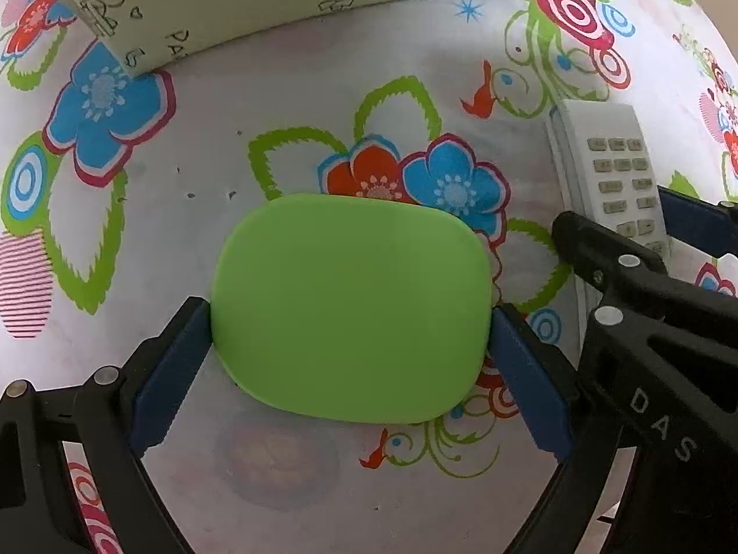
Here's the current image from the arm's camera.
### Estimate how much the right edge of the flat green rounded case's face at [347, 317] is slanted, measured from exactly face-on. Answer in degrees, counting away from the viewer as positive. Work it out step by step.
Normal (right, down, forward): (0.05, 0.00, -1.00)
Result: 0

